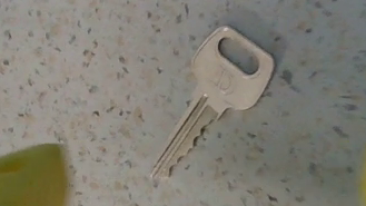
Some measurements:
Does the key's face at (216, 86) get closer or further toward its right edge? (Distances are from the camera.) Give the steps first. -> Normal (right, down, forward): (-0.42, 0.02, -0.91)
Result: closer
